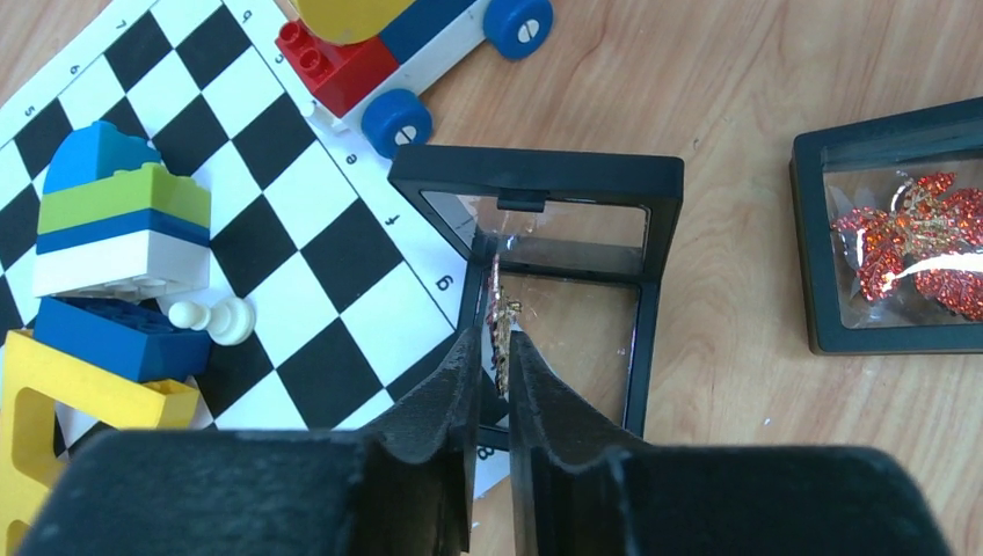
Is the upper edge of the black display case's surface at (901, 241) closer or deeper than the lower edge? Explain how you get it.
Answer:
Normal (right, down, forward): (-0.33, -0.25, -0.91)
Result: deeper
